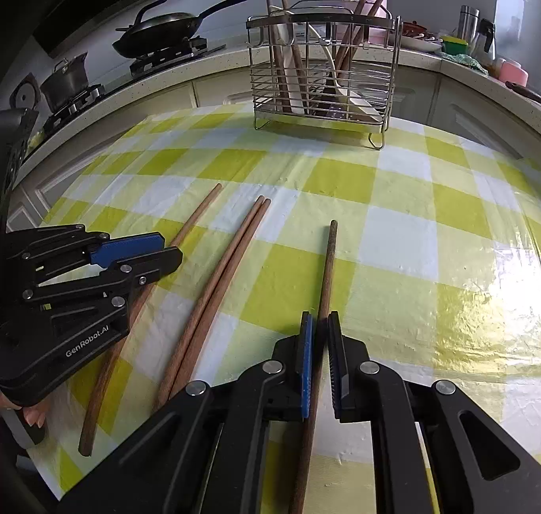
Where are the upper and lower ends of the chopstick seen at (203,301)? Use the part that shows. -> (263,196) and (156,410)
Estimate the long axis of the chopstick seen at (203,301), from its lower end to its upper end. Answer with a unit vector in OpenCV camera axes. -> (0.37, -0.78, 0.50)
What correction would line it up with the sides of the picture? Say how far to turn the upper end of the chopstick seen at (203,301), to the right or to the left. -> turn it 26° left
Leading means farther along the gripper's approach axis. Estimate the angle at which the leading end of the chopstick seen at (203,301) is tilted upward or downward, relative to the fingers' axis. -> 40° up
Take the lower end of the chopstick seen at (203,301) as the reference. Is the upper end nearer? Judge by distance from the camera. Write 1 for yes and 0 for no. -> 0
